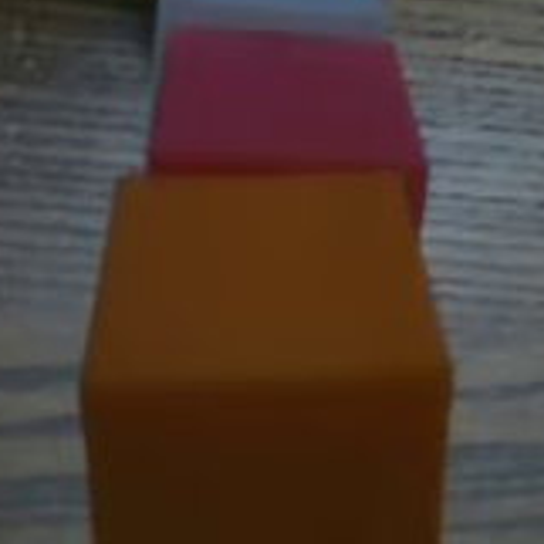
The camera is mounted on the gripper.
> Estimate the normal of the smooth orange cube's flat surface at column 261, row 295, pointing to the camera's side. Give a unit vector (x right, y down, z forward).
[0.00, -0.71, -0.71]
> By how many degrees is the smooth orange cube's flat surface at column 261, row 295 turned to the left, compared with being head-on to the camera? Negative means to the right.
0
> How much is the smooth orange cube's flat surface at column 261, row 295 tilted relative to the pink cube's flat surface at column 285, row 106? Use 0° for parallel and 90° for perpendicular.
5°
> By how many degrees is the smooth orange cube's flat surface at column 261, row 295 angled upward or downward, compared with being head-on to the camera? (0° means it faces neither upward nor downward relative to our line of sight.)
upward by 44°
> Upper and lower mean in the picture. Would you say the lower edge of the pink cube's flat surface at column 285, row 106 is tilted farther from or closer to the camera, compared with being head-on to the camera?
closer to the camera
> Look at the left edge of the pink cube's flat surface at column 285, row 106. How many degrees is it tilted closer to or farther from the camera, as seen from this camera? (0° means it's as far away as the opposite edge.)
closer to the camera by 7°
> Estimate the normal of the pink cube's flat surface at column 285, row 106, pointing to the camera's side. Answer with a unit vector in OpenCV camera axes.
[0.06, -0.74, -0.67]
